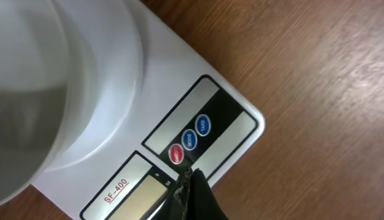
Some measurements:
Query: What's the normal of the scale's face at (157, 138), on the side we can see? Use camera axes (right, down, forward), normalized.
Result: [0.03, 0.13, -0.99]
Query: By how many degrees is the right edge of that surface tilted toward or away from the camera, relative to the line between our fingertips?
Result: away by 3°
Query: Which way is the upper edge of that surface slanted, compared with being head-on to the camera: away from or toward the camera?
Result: toward
